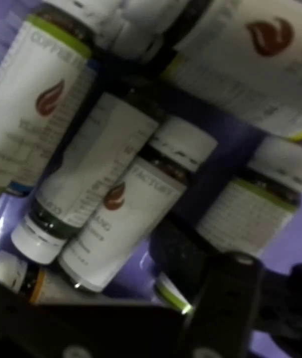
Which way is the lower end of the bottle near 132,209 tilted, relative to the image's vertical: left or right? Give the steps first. Ends: lower 72,283; upper 197,128
Result: left
